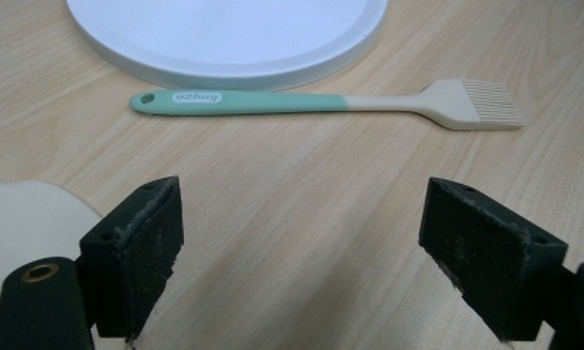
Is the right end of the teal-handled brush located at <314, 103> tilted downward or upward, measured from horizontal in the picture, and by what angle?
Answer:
0 degrees
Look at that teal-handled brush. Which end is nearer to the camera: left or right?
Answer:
left
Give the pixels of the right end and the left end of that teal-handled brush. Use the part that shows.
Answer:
<527, 104> and <130, 103>
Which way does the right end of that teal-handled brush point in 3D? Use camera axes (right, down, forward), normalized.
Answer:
(0.99, -0.02, 0.13)
